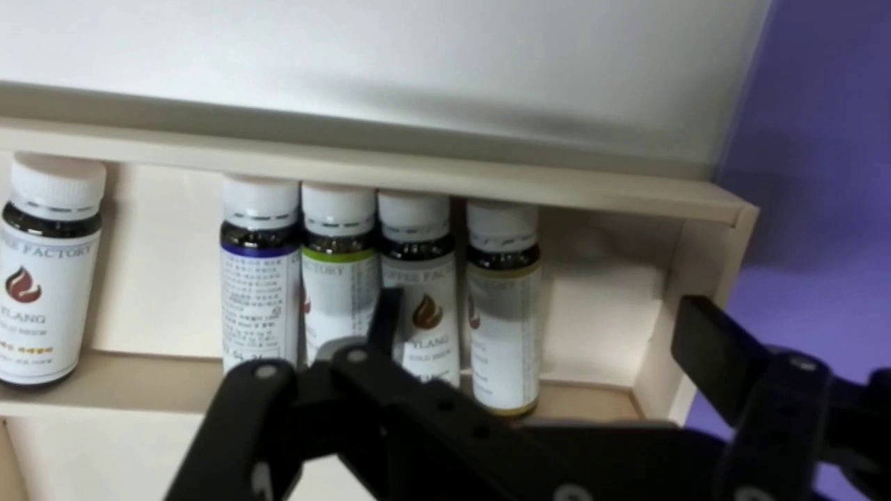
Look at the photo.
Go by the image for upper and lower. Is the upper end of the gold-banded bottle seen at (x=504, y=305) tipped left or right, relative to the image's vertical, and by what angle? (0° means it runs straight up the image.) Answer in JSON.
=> {"direction": "left", "degrees": 1}
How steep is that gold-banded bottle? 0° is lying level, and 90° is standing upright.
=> 2 degrees
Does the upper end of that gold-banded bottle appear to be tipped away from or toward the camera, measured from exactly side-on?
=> Toward
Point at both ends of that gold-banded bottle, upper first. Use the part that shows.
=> (x=502, y=198) and (x=506, y=418)
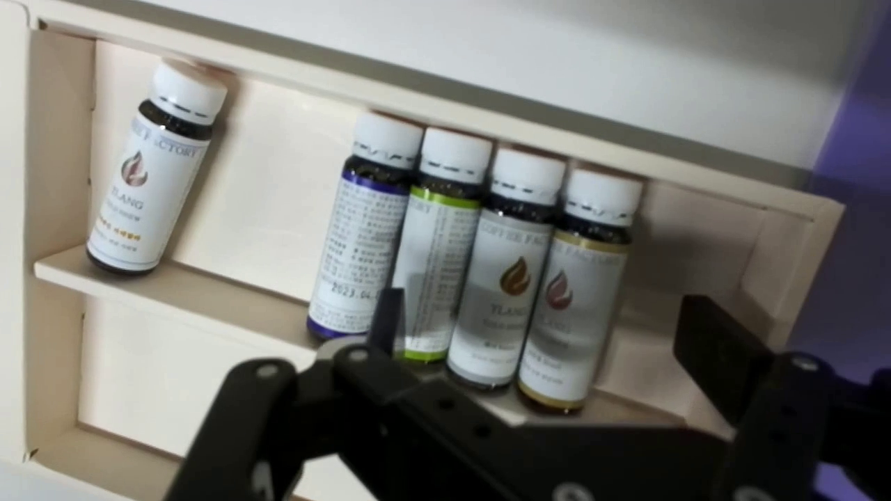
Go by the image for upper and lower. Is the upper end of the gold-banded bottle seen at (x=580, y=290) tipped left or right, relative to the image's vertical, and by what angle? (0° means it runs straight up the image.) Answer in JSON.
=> {"direction": "right", "degrees": 15}
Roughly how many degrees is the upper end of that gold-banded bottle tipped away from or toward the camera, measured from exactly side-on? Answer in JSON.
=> {"direction": "toward", "degrees": 17}
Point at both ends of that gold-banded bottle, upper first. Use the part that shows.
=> (x=612, y=174) and (x=549, y=407)
